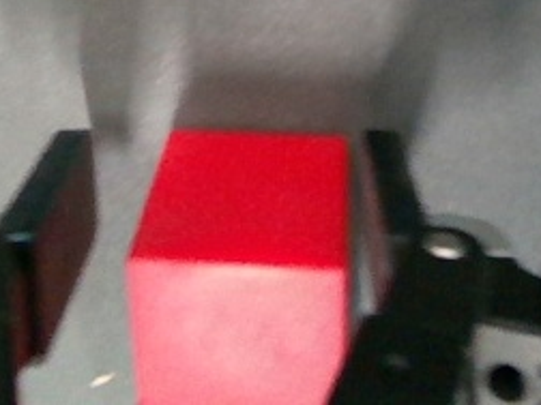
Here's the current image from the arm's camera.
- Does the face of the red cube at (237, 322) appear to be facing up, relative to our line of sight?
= no
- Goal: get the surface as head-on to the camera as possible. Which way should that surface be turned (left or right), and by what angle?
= turn it right by 8°
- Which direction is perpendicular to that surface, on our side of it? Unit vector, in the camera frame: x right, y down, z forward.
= x=-0.07, y=0.56, z=-0.83
